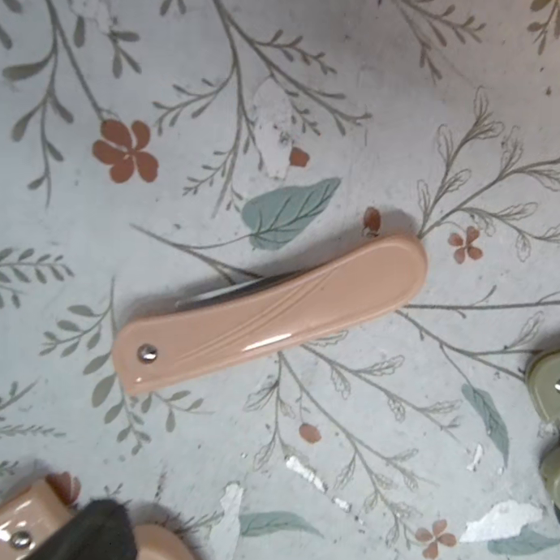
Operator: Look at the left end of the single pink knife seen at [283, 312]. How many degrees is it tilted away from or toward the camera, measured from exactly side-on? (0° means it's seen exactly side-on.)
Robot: away by 10°
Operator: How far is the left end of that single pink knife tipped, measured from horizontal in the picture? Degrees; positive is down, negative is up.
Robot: 20
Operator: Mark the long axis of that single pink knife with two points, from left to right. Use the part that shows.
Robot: [116, 373] and [427, 258]
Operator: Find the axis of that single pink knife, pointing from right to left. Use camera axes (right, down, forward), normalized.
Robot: x=-0.94, y=0.32, z=0.15
